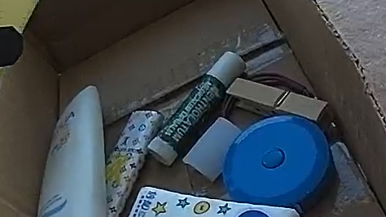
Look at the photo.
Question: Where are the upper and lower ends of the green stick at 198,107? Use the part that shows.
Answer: 239,54 and 158,161

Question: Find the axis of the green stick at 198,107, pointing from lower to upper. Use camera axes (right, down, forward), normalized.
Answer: (0.59, -0.77, 0.27)

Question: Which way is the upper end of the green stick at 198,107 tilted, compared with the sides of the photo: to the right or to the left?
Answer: right

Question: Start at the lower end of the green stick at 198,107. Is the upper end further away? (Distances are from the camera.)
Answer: yes

